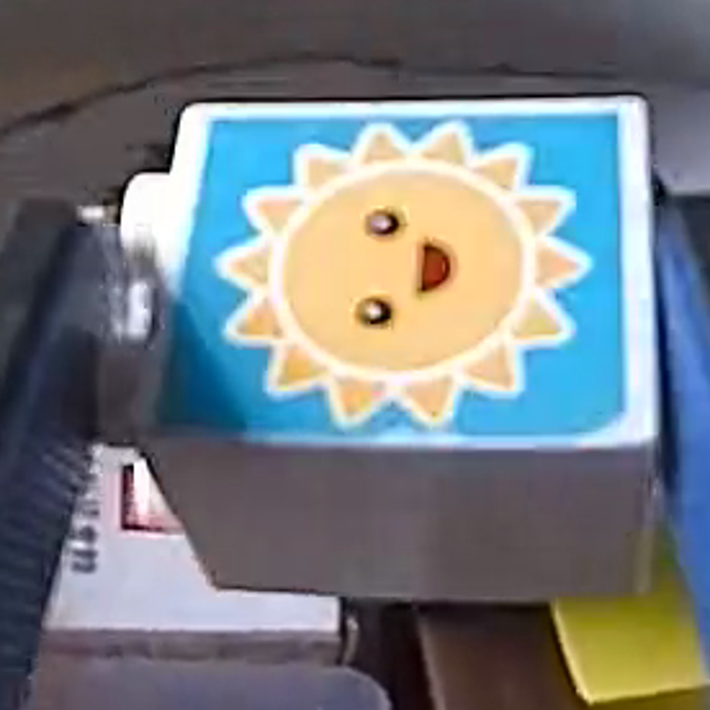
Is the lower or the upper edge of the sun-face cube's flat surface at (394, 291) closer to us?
The lower edge.
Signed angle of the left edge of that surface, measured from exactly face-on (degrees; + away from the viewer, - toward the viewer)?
5
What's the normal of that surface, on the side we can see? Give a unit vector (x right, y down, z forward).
(-0.10, -0.43, -0.90)
